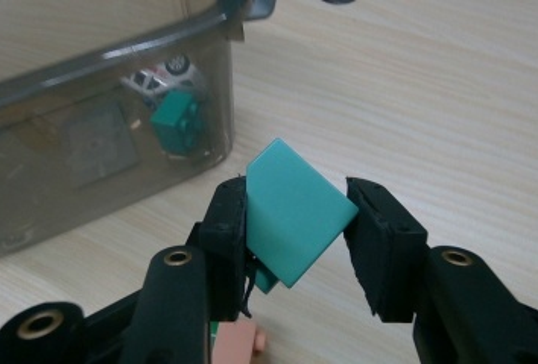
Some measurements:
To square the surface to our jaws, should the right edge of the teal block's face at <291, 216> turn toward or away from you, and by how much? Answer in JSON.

{"turn": "away", "degrees": 5}

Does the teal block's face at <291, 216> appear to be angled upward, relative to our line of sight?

yep

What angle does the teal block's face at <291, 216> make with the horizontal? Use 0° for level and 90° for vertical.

11 degrees

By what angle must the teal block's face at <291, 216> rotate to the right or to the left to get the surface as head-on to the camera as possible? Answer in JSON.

{"turn": "right", "degrees": 1}

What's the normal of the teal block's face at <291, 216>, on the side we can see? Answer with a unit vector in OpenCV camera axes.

x=-0.09, y=-0.30, z=-0.95

